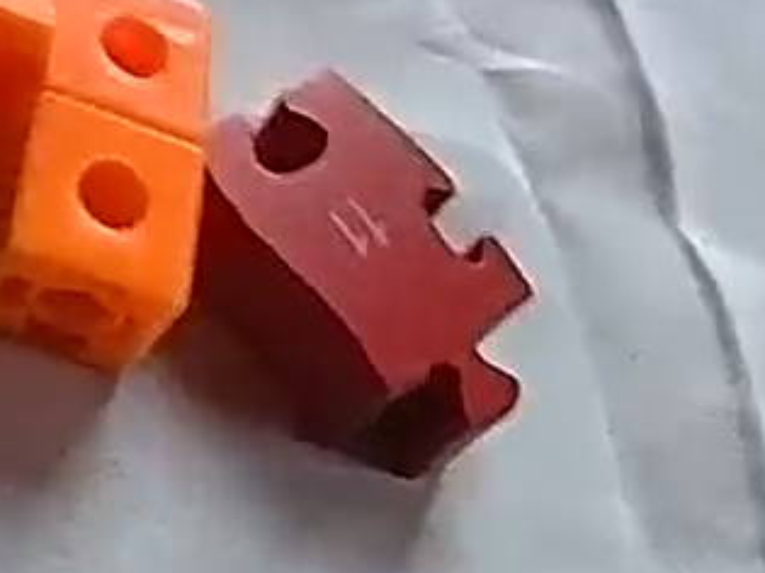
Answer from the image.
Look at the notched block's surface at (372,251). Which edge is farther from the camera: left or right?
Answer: The right edge.
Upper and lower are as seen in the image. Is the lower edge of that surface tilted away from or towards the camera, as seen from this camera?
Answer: Towards the camera.
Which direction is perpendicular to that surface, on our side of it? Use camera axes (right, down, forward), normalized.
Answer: x=0.53, y=-0.50, z=-0.69
